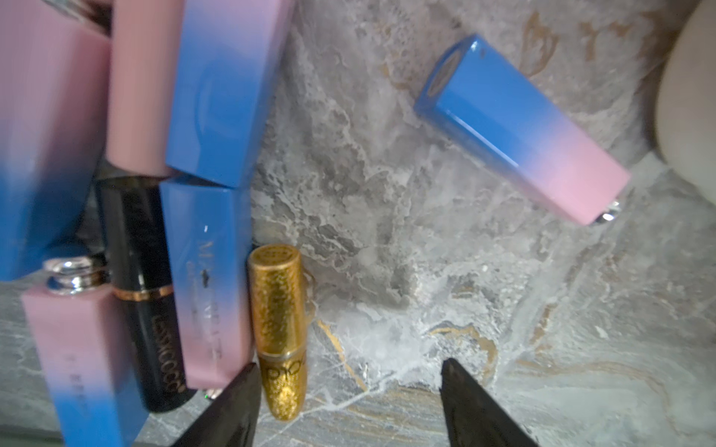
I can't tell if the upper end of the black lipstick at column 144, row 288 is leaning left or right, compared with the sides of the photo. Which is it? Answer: left
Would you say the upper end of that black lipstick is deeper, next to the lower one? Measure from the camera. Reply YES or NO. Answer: NO
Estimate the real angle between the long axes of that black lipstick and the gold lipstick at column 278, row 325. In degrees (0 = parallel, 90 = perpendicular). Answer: 6 deg
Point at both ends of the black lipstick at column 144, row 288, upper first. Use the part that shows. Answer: column 118, row 167 and column 171, row 411
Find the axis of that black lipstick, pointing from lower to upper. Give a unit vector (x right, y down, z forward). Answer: [0.07, -0.95, -0.30]
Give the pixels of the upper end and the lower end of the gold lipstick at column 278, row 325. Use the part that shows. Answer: column 265, row 245 and column 292, row 420
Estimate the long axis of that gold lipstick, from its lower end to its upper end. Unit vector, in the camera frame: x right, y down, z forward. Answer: [-0.03, -0.95, -0.31]
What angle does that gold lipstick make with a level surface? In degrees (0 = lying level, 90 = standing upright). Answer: 2 deg
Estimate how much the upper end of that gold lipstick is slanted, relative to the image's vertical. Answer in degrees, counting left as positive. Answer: 9
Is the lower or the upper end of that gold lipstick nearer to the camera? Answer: the upper end
